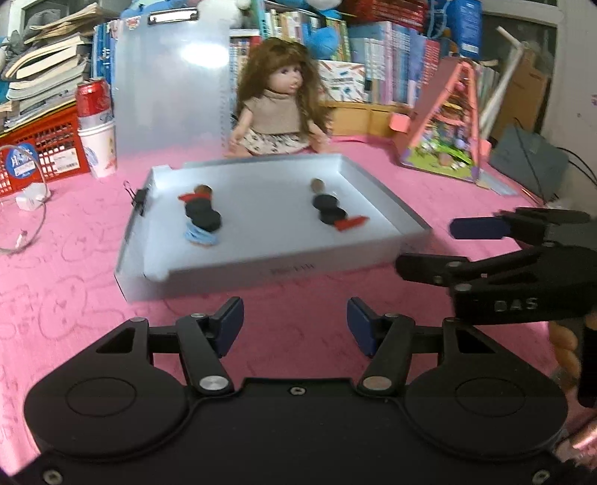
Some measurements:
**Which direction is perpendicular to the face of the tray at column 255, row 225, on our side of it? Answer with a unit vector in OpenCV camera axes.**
x=0.09, y=-0.78, z=-0.62

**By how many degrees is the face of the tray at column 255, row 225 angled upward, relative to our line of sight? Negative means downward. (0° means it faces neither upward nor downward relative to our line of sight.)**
54

